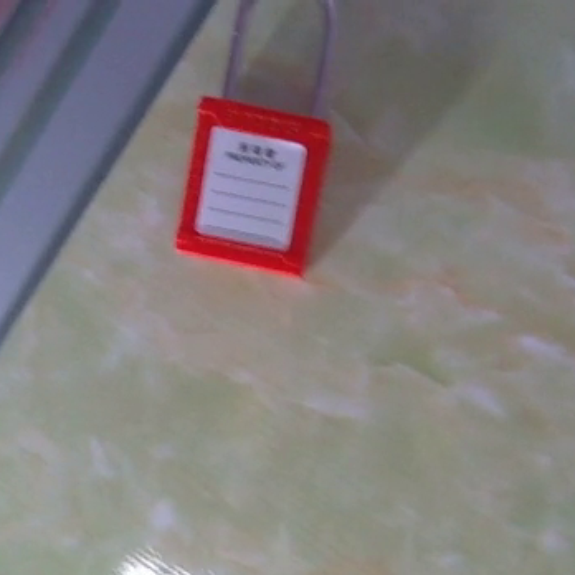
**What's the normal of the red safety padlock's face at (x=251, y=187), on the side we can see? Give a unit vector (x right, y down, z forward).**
[-0.07, -0.02, -1.00]

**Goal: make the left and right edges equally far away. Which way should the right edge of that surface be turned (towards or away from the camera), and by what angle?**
Turn it 7 deg away from the camera.

